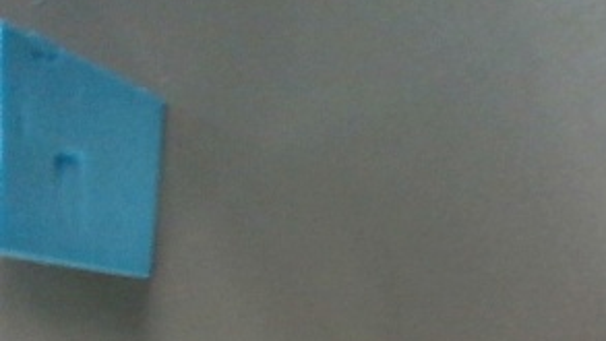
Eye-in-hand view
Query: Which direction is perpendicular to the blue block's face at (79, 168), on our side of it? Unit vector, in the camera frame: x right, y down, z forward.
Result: x=0.85, y=0.05, z=-0.52
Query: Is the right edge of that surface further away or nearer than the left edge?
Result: Further away
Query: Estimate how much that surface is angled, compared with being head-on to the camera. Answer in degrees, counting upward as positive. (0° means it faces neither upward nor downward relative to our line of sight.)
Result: -3
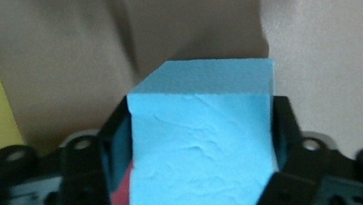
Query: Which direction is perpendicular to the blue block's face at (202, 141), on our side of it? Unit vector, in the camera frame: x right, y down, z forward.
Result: x=-0.13, y=0.40, z=-0.91
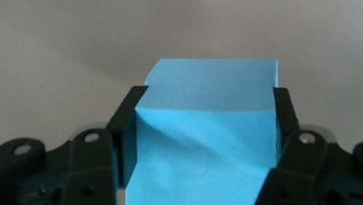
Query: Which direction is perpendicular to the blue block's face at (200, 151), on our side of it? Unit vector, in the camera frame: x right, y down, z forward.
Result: x=-0.22, y=0.35, z=-0.91
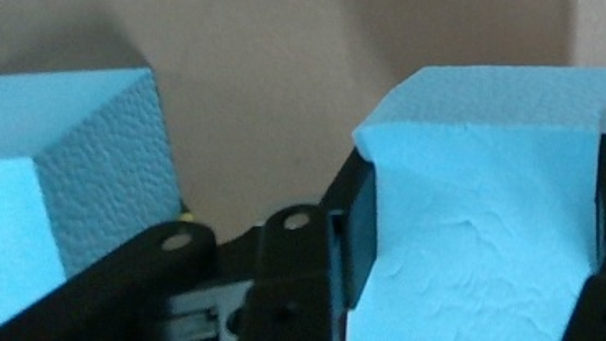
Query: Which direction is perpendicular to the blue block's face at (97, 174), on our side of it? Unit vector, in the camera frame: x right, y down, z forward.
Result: x=0.95, y=-0.02, z=-0.32
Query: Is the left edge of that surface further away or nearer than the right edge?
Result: Nearer
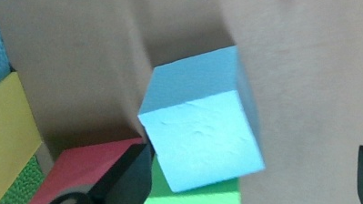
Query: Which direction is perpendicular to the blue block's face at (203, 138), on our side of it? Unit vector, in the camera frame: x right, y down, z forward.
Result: x=-0.11, y=0.46, z=-0.88
